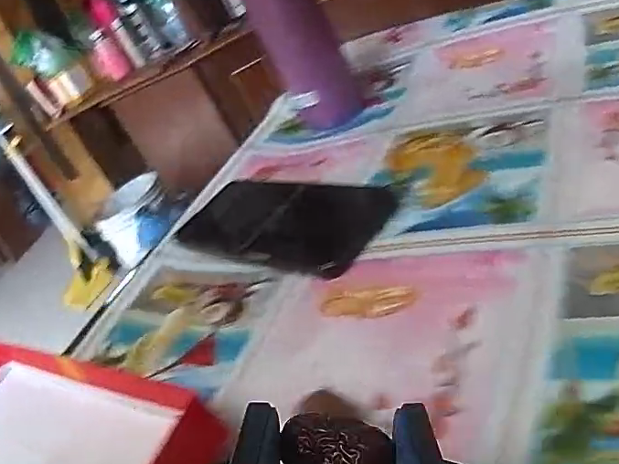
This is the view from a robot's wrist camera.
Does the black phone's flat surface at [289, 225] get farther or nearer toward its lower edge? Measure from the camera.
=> nearer
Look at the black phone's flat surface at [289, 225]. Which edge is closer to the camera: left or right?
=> the right edge
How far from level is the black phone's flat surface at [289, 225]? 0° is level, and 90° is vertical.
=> 3 deg
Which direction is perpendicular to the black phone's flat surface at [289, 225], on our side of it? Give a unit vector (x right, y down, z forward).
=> [-0.41, -0.75, -0.52]
